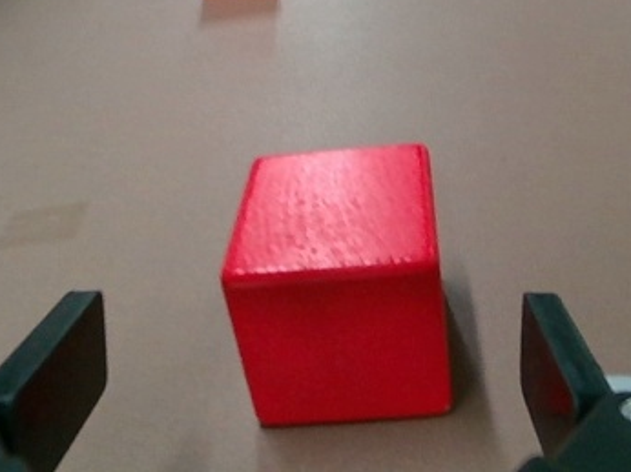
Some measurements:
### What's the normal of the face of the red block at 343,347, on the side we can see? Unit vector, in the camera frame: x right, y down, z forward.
x=-0.07, y=0.61, z=-0.79

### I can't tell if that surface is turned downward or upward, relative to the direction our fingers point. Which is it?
Downward

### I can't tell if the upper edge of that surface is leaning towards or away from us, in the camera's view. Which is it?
Towards us

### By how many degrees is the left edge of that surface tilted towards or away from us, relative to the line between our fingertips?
Away from us by 1°

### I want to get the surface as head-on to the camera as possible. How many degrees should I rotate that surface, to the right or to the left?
Turn it to the right by 3°

